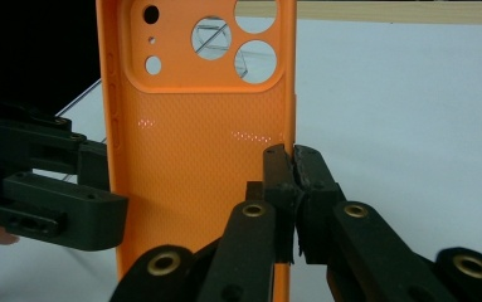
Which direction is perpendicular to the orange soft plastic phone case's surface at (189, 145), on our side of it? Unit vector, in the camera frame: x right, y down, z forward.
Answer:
x=-0.20, y=0.13, z=-0.97
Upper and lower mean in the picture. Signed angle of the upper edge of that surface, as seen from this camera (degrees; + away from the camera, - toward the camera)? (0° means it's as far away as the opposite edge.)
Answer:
-7
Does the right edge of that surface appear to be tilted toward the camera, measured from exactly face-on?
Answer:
yes
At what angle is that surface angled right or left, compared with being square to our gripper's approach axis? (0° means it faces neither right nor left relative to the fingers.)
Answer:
left by 7°
